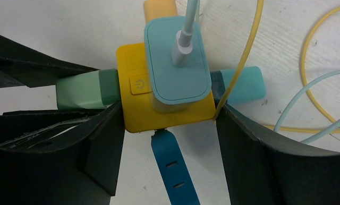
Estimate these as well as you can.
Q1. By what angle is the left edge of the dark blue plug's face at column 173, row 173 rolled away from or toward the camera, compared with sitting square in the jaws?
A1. 2 degrees toward

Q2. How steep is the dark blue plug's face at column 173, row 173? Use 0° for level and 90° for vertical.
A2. 26 degrees

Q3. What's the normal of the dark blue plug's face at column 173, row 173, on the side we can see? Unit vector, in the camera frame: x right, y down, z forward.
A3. (0.02, -0.10, -0.99)

